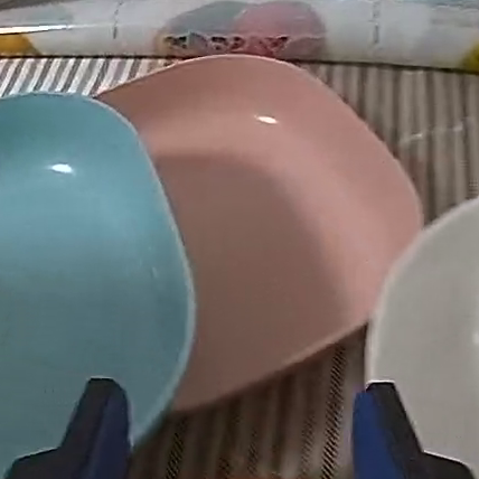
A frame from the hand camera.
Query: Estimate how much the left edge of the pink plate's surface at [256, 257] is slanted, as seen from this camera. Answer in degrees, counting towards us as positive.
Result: -4
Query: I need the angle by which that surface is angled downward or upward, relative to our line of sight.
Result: up by 36°
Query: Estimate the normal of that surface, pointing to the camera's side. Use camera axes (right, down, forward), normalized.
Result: [-0.08, -0.60, -0.79]
